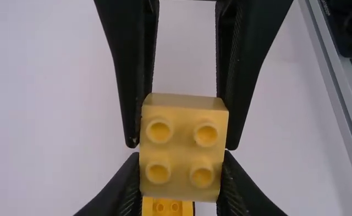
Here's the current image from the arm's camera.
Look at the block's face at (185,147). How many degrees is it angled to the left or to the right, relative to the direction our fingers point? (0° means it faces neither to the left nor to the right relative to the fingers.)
Left by 3 degrees
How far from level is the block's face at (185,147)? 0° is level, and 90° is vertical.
35 degrees
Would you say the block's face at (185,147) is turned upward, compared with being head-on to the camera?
No
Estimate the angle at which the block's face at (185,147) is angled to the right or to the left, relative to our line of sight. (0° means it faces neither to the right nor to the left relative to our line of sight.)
Left by 3 degrees
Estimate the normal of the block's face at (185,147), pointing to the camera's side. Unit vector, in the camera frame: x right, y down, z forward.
[-0.08, 0.28, -0.96]
